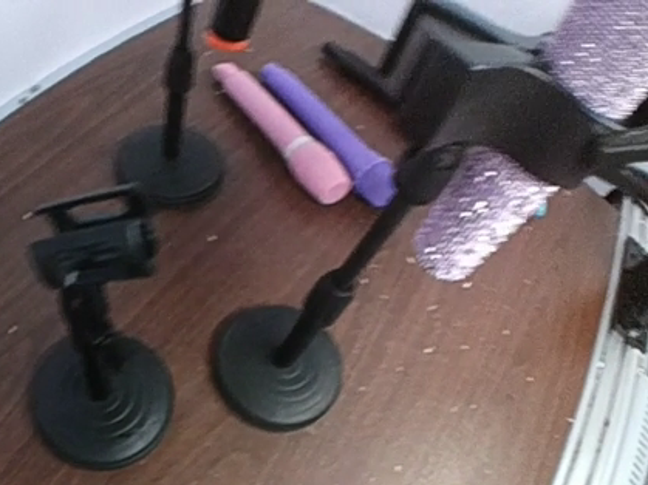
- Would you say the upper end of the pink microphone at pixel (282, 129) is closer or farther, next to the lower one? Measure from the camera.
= Farther
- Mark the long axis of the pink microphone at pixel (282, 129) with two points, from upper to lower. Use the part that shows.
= (218, 62) and (342, 199)
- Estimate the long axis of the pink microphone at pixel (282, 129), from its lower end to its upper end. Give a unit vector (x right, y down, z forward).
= [-0.53, -0.73, 0.43]
